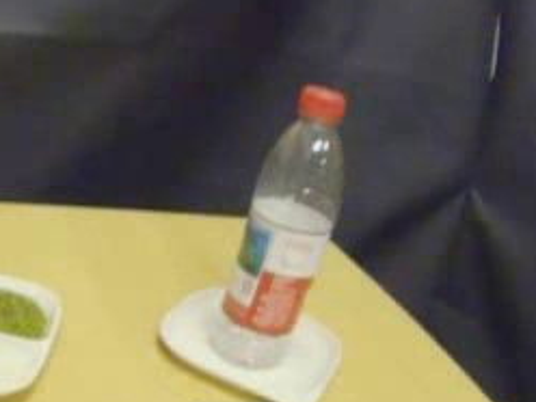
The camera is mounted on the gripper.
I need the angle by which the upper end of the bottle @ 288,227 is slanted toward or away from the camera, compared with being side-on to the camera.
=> Toward by 10°.
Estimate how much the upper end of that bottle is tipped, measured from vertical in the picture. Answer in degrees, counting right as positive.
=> 17
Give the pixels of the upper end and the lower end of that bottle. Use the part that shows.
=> 323,87 and 238,365
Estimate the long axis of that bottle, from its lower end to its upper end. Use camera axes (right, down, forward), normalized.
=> [0.27, -0.95, -0.14]
